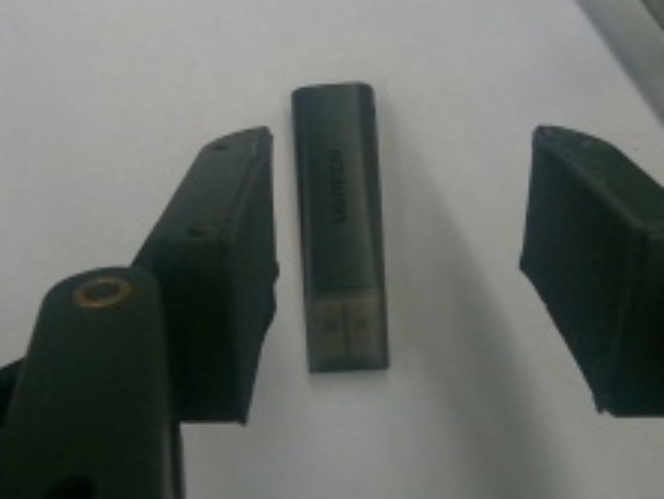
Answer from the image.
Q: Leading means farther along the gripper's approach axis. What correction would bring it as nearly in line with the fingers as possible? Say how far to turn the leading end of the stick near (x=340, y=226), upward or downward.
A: turn it down by 58 degrees
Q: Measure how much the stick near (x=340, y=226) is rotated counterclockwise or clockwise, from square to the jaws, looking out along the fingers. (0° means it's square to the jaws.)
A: CCW by 6 degrees
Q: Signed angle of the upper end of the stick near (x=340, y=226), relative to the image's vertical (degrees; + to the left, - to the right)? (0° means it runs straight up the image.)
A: 4
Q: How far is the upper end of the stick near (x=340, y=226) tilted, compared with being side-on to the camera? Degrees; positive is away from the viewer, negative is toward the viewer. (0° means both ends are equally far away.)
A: 12
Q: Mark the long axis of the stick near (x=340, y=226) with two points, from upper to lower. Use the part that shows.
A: (x=330, y=84) and (x=352, y=370)
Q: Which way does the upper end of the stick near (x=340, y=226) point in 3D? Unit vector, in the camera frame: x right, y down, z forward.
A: [-0.07, -0.98, 0.17]
